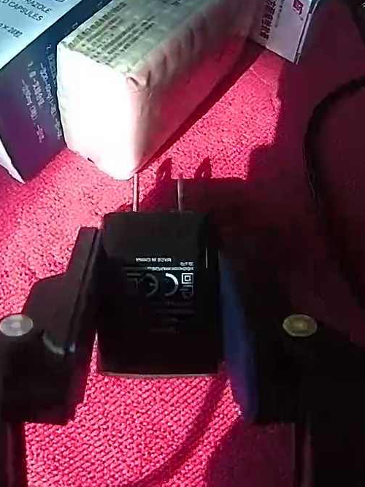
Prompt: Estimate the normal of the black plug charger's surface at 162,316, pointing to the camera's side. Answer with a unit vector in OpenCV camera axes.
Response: x=0.03, y=0.17, z=-0.98

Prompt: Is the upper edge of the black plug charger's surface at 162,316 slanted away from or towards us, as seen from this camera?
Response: towards

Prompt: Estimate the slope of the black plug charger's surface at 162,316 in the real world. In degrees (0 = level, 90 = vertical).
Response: 31°

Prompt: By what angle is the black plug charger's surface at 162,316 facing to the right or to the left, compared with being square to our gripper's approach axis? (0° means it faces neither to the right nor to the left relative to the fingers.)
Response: left by 2°

